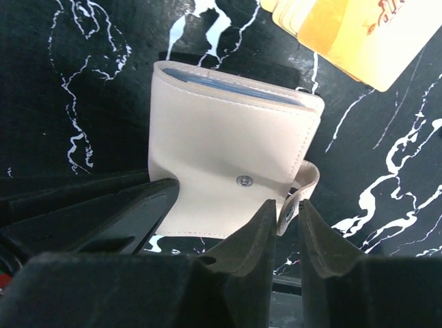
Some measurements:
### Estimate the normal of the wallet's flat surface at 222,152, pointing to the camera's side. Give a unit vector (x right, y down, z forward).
[-0.07, 0.62, -0.78]

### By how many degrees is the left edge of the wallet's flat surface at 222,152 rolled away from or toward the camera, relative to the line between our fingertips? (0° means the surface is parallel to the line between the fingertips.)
5° toward

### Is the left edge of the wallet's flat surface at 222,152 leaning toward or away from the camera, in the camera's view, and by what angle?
5° away

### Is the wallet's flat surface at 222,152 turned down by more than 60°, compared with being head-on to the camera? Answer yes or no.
no

